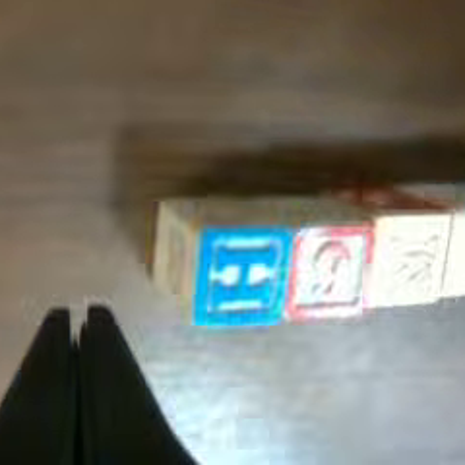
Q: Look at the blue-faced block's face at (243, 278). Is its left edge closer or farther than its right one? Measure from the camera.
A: closer
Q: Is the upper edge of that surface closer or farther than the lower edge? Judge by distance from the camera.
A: closer
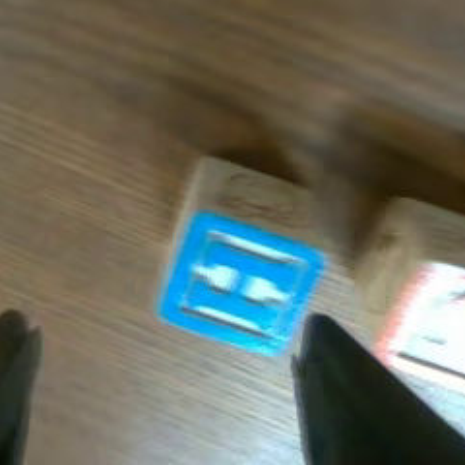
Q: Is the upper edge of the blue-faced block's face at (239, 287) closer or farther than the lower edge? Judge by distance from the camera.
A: closer
